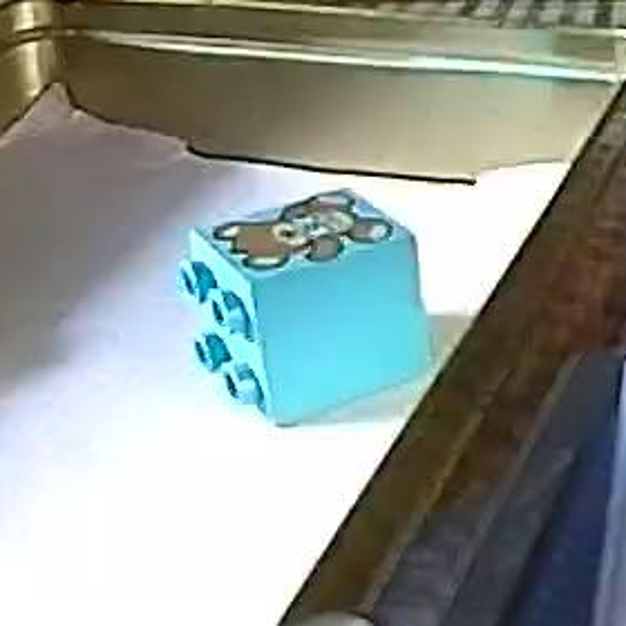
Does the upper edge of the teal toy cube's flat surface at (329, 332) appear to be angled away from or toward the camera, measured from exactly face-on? toward the camera
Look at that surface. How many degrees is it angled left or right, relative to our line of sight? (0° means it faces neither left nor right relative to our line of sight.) right by 26 deg
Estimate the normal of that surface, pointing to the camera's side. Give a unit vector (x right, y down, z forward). [0.41, 0.28, -0.87]
